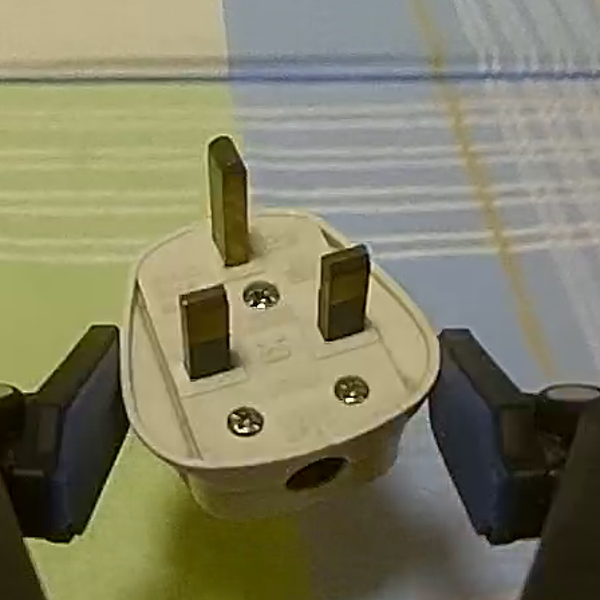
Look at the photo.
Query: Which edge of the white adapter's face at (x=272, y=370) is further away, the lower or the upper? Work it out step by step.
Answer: Normal (right, down, forward): x=0.08, y=-0.63, z=-0.77
Result: Upper.
